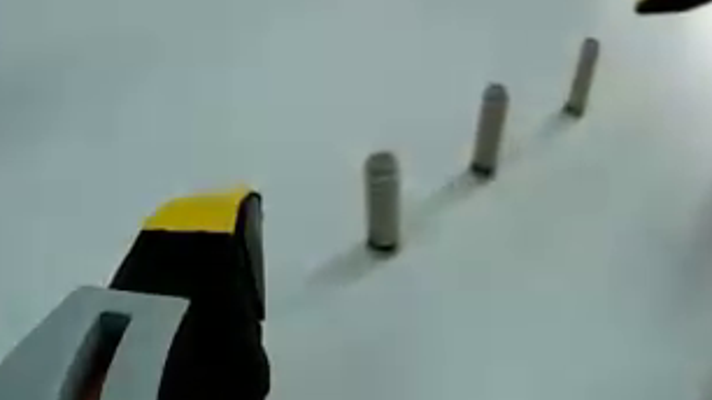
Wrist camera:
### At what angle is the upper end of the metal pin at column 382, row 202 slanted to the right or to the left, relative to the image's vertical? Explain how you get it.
Ends: upper column 381, row 152; lower column 385, row 252
Result: 2° left.

